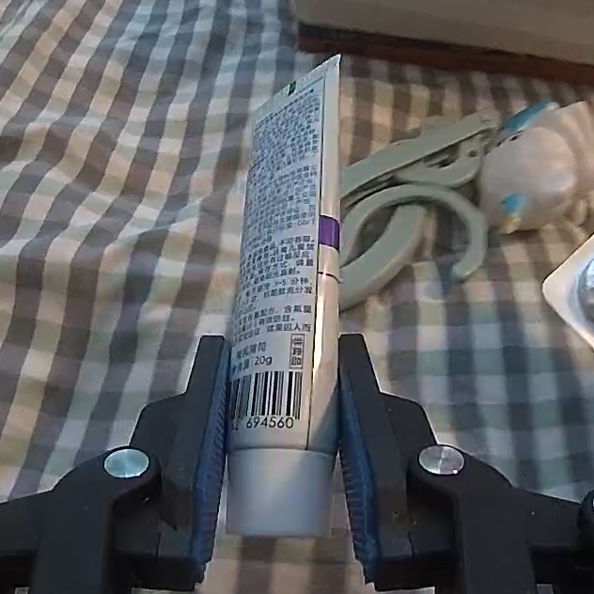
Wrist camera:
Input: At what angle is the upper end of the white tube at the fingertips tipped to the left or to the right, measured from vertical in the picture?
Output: 3° to the right
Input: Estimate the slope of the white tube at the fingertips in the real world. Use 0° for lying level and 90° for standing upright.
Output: 2°
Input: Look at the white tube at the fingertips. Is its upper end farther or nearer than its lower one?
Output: Farther
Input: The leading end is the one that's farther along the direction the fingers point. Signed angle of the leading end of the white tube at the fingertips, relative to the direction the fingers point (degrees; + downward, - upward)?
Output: -40
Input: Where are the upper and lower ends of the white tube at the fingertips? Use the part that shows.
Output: 299,56 and 272,539
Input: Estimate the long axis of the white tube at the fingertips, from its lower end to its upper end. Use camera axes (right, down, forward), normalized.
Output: [0.04, -0.90, 0.44]
